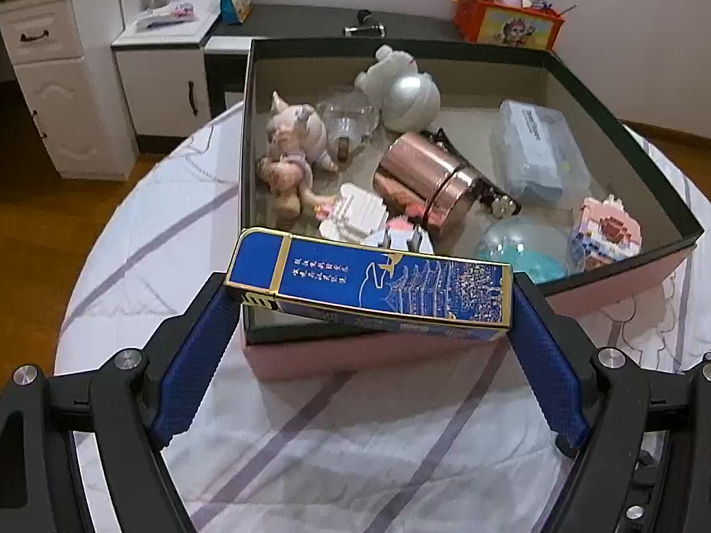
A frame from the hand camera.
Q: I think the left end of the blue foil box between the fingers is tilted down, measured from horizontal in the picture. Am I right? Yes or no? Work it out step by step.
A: Ends: left (229, 261); right (512, 307)
Result: no
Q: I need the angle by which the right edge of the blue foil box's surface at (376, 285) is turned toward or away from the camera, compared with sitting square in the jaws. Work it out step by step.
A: Normal (right, down, forward): (0.05, -0.42, -0.90)
Line between the fingertips: (1.00, 0.01, -0.01)
Result: away from the camera by 3 deg
